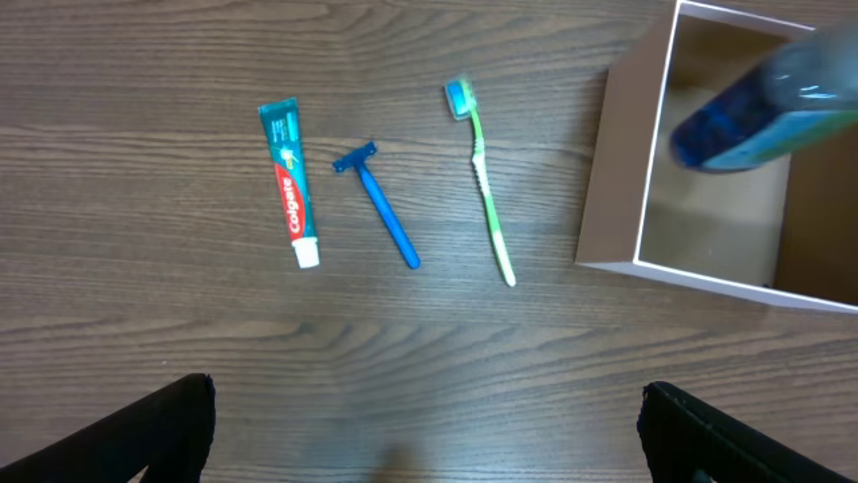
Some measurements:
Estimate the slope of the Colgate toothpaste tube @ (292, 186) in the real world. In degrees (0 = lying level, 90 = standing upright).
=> 5°.
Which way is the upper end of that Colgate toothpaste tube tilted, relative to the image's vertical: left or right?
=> Left.
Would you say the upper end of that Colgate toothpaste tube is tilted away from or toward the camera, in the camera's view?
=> Away.
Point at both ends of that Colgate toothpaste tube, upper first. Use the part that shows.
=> (275, 100) and (309, 267)
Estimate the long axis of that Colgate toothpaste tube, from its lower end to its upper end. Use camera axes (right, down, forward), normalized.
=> [-0.24, -0.96, 0.15]
